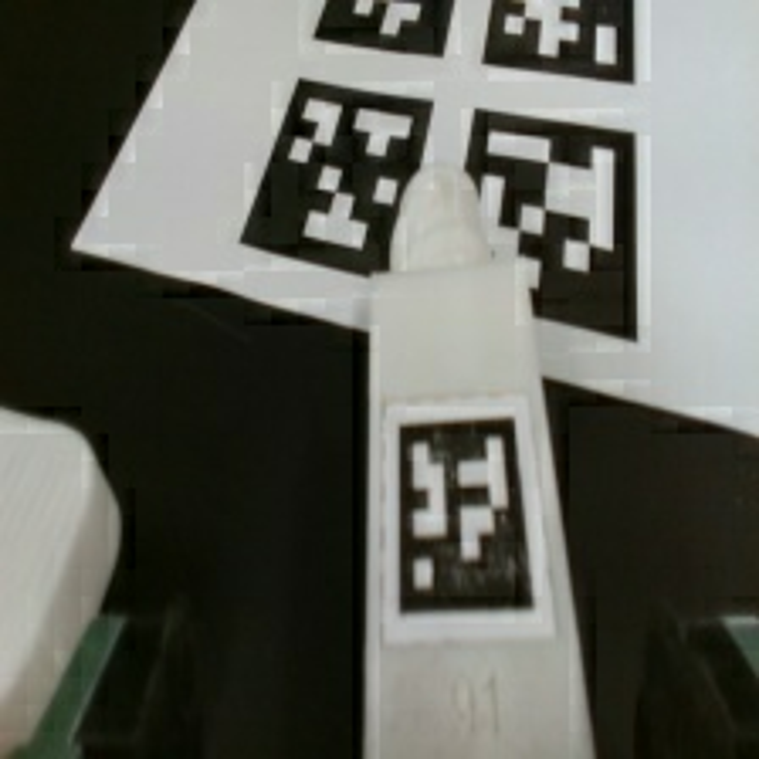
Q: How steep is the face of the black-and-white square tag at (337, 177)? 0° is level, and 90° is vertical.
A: 0°
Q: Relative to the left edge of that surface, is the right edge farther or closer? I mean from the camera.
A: closer
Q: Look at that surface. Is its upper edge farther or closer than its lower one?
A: farther
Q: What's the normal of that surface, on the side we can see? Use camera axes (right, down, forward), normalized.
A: (-0.08, -0.64, -0.76)
